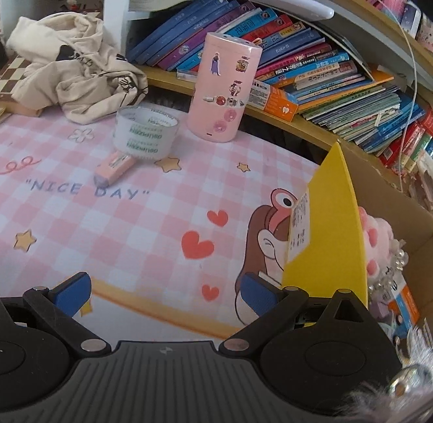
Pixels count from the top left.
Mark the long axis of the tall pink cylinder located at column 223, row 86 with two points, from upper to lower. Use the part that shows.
column 239, row 32 and column 207, row 140
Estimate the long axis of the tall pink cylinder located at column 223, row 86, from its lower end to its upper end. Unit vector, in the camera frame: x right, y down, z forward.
(0.31, -0.64, -0.70)
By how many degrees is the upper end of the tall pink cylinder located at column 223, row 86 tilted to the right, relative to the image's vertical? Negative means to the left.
16
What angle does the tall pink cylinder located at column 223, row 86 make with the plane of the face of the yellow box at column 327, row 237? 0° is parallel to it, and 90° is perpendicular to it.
1 degree.
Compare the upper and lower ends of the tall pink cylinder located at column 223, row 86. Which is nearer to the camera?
Upper.
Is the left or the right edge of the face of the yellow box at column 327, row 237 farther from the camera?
Left.
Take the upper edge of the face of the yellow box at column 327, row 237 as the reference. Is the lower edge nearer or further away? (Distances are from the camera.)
Nearer.
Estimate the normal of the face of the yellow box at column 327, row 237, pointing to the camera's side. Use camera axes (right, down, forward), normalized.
(-0.92, -0.40, -0.02)
